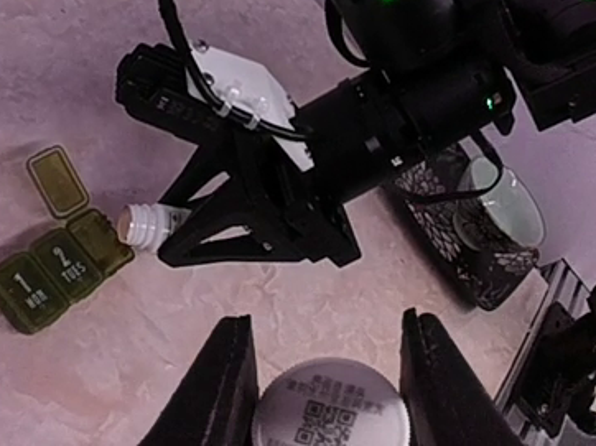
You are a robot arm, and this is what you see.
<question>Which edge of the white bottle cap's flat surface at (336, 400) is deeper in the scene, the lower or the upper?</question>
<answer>upper</answer>
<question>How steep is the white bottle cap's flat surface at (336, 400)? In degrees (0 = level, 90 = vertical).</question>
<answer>39°</answer>
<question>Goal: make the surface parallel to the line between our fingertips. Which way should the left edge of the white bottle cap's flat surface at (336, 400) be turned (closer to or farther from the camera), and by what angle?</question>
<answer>turn it farther from the camera by 1°</answer>
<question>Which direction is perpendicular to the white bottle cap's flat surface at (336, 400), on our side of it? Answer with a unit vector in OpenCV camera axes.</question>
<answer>[-0.03, -0.44, -0.90]</answer>
